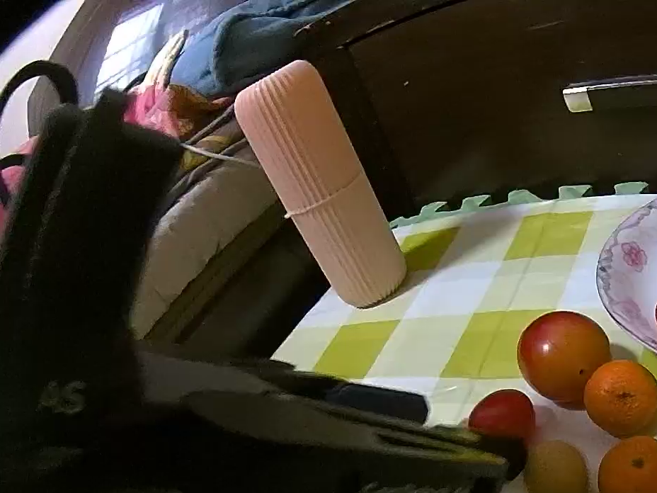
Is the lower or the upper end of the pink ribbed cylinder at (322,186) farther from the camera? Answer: Lower
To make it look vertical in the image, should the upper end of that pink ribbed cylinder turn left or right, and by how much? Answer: Turn it 27 degrees right
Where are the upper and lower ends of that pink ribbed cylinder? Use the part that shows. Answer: (268,75) and (382,299)
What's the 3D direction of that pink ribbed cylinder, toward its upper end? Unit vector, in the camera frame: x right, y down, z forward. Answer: (-0.47, -0.81, -0.35)
